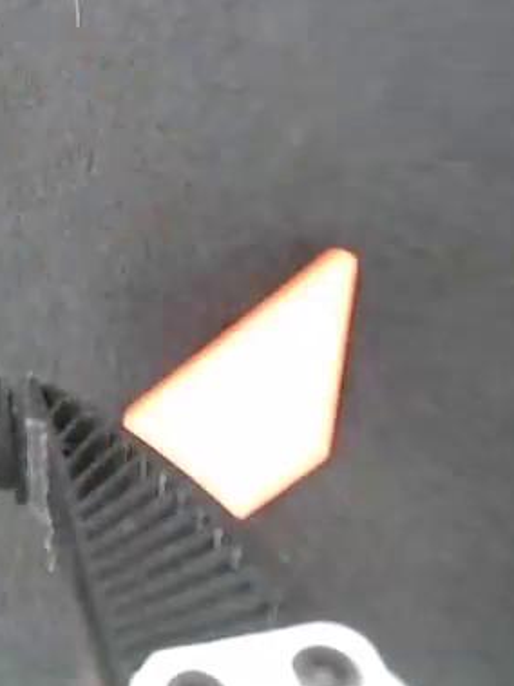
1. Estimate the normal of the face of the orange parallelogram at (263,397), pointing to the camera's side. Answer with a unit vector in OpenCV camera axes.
[0.27, 0.26, -0.93]
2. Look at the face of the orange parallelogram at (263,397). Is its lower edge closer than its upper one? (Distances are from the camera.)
no
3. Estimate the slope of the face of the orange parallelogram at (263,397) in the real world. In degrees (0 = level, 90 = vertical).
5 degrees
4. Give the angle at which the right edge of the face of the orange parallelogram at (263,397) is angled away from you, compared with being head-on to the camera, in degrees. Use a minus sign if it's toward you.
17
